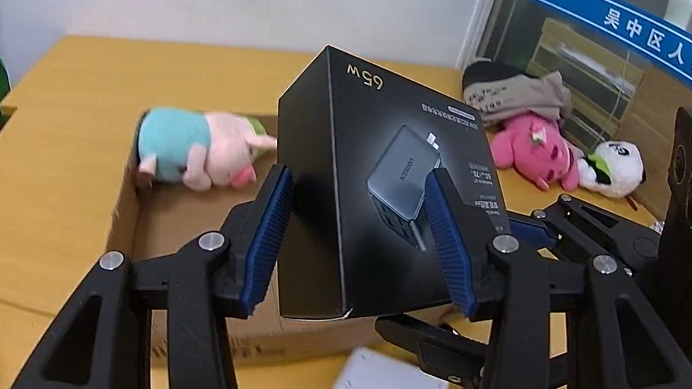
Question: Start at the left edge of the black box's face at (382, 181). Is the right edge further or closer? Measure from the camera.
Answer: Further.

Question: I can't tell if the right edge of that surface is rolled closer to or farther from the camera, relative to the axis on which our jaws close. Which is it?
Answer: Farther.

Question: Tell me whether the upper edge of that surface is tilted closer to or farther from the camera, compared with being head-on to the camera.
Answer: Farther.

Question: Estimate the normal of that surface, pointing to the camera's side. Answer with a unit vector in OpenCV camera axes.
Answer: x=0.56, y=-0.20, z=-0.80

